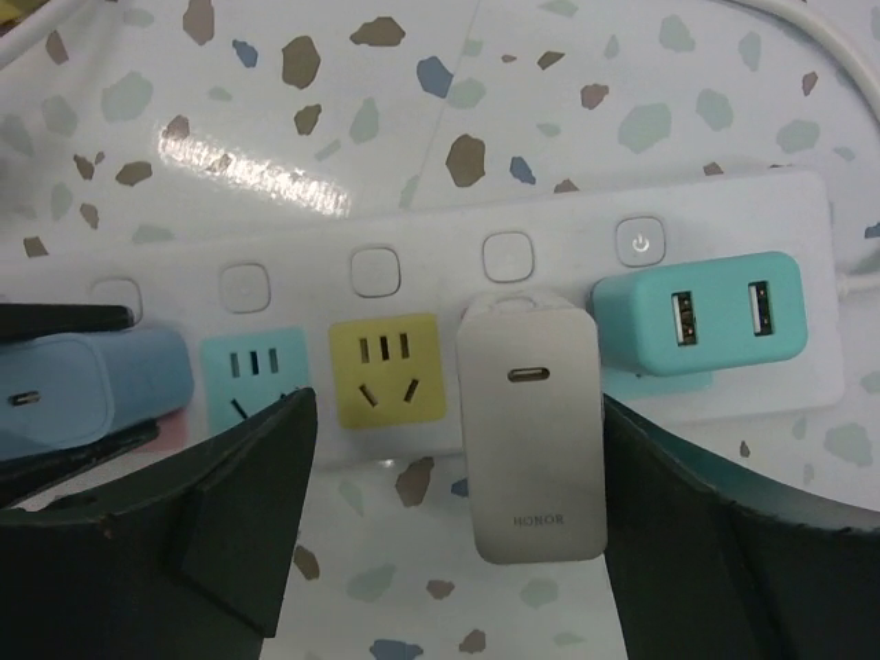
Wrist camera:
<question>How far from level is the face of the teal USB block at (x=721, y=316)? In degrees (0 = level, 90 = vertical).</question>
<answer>6 degrees.</answer>
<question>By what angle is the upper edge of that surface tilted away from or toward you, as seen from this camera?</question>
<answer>2 degrees toward me.</answer>
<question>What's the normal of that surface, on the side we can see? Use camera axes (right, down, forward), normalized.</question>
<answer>x=-0.13, y=0.06, z=-0.99</answer>
